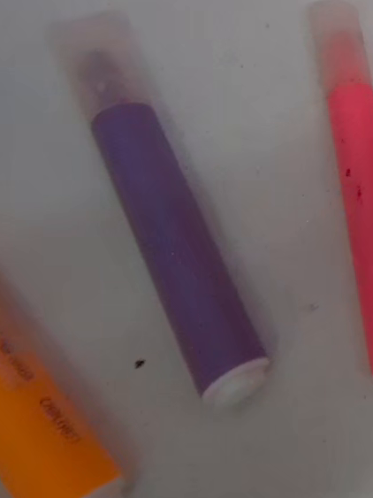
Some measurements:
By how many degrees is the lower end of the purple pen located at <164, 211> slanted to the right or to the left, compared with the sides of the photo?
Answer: 23 degrees to the right
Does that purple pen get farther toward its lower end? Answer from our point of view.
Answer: Nope
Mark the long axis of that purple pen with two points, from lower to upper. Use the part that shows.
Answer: <242, 400> and <83, 17>
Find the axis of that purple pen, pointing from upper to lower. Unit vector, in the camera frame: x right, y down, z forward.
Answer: x=0.36, y=0.81, z=-0.46
